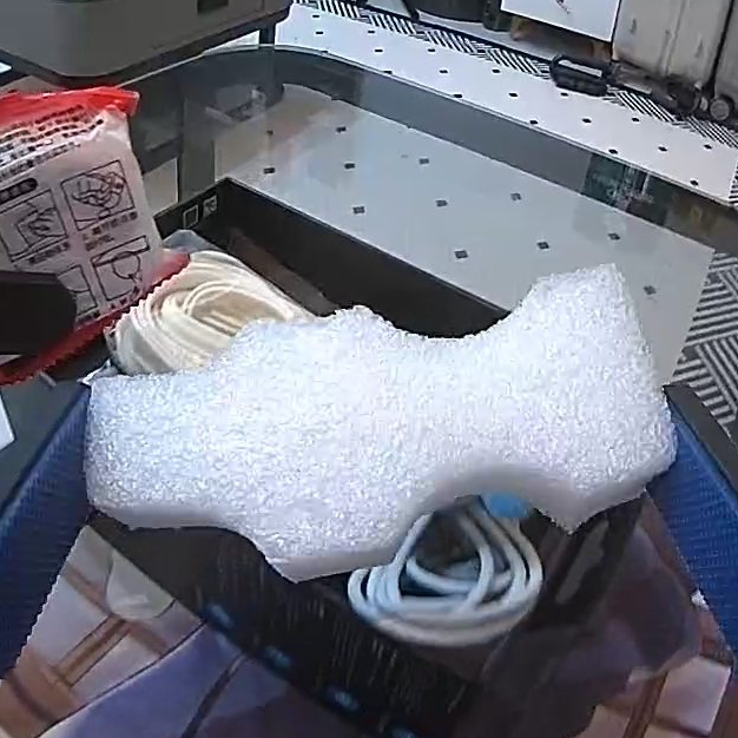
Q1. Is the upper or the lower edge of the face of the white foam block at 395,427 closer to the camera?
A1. Lower.

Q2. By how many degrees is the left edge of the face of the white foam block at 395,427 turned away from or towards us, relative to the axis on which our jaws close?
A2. 4 degrees away.

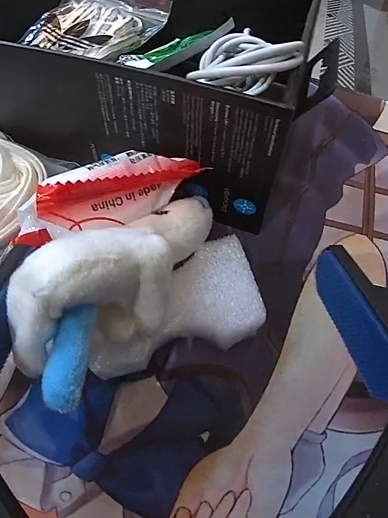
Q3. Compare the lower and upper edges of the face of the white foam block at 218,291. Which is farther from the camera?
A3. Upper.

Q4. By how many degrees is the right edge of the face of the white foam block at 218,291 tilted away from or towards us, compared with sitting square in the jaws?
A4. 3 degrees away.

